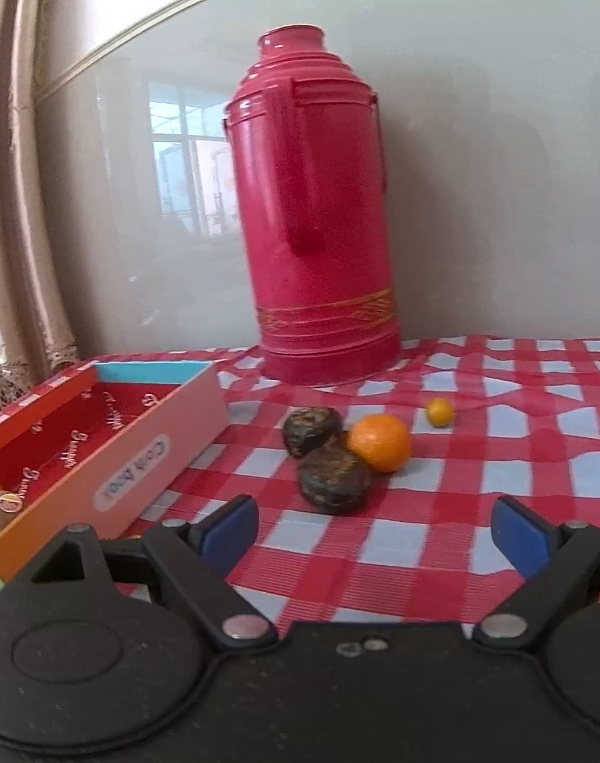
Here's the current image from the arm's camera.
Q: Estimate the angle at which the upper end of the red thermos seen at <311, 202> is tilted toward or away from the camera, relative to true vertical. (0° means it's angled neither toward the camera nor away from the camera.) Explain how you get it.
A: Ends: upper <294, 24>; lower <334, 384>
Axis, lower to upper (right, down, forward): [-0.16, -0.89, -0.42]
Up: [-0.19, -0.91, -0.38]
Result: toward the camera by 2 degrees
